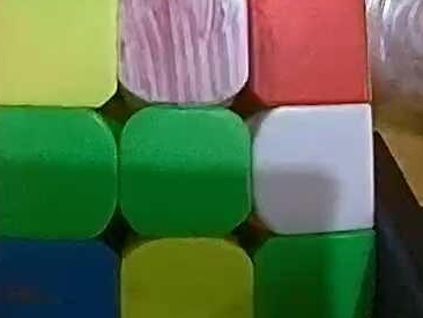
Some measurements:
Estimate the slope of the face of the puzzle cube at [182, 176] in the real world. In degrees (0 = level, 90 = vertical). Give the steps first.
Normal (right, down, forward): (0.13, 0.01, -0.99)
Up: (0.13, 0.01, -0.99)
Result: 0°
